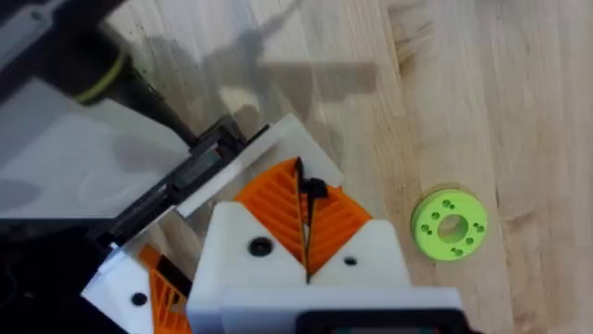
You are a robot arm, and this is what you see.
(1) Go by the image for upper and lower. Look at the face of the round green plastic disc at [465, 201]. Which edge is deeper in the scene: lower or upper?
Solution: Lower
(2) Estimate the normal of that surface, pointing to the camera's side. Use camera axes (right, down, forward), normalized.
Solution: (0.04, 0.24, -0.97)
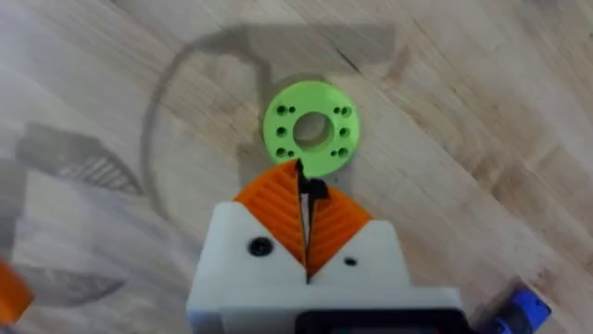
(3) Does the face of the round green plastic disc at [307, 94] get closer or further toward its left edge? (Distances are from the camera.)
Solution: Closer
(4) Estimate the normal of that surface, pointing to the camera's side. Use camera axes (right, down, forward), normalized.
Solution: (0.12, 0.32, -0.94)
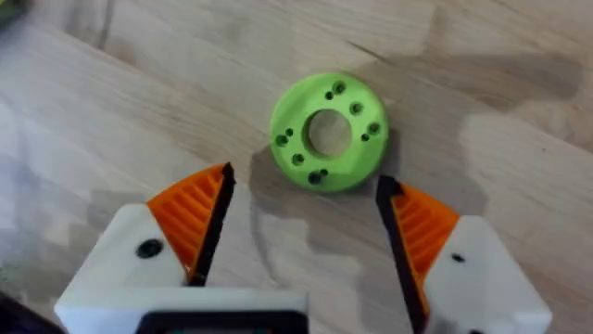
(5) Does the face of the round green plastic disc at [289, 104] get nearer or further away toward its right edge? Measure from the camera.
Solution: Nearer
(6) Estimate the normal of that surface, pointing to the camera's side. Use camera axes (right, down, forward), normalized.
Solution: (-0.23, 0.20, -0.95)
